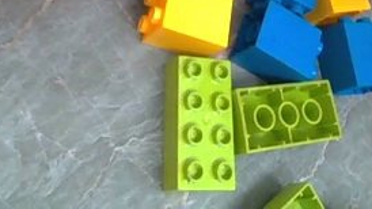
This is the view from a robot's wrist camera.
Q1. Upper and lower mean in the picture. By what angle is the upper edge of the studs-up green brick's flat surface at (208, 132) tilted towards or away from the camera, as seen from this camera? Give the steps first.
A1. Normal (right, down, forward): (0.37, -0.16, -0.92)
Result: 8° away

